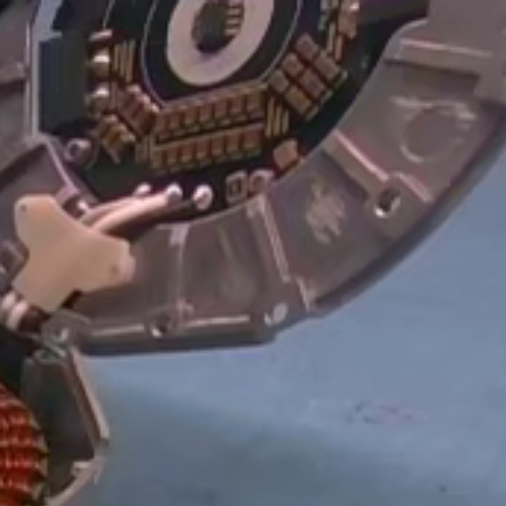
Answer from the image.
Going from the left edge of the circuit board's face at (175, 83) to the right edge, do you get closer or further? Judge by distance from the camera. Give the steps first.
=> Normal (right, down, forward): (-0.43, -0.18, -0.88)
Result: Closer.
